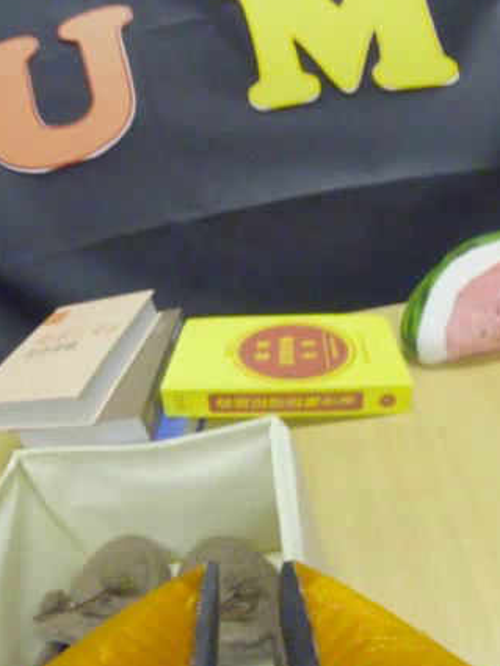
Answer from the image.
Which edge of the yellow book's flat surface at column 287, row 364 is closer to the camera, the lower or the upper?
Lower.
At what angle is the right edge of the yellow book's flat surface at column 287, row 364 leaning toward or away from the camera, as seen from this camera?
1 degree toward.
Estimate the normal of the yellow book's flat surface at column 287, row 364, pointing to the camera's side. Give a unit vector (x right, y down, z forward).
x=-0.05, y=-0.87, z=-0.50
